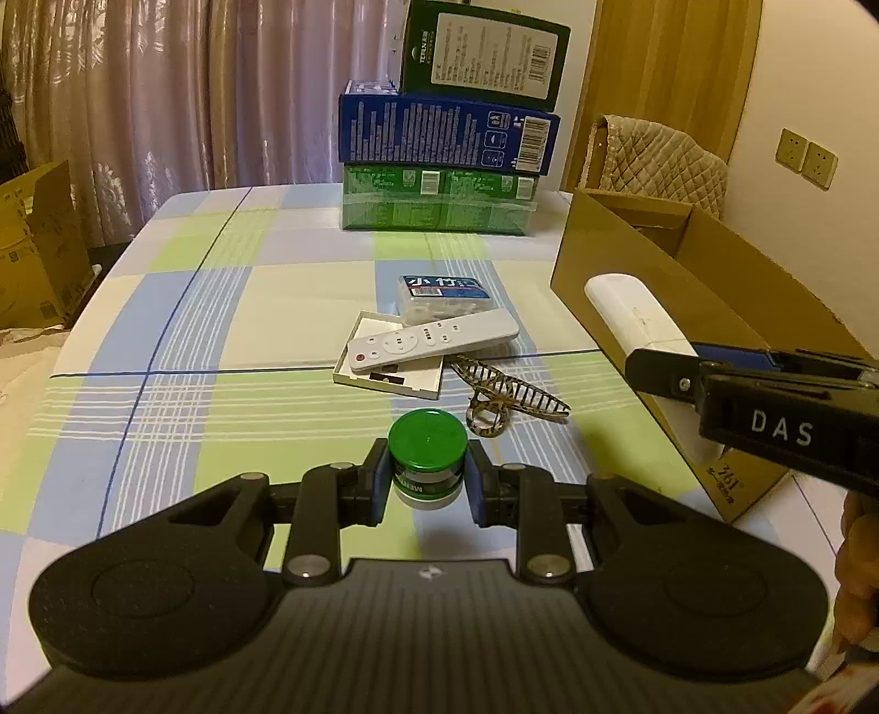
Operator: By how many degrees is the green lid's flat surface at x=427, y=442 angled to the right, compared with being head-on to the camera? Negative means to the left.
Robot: 1
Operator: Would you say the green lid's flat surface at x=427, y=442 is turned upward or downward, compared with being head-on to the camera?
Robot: Up
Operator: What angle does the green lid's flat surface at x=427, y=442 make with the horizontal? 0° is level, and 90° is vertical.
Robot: 7 deg
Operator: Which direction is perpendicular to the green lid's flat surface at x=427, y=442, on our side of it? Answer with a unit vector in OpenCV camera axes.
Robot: x=0.03, y=-0.77, z=-0.63
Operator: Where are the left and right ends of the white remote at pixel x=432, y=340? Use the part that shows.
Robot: x=347, y=357 and x=518, y=322
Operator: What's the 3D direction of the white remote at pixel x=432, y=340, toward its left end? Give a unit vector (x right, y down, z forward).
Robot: x=-0.97, y=0.20, z=-0.13
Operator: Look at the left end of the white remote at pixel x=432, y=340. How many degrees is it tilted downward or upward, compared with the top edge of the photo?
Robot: Down by 12 deg
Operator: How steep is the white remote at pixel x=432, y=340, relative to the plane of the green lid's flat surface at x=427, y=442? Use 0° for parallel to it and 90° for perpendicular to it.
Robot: 6 deg
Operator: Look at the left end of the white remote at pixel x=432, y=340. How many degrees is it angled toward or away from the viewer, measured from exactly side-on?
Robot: Toward by 7 deg
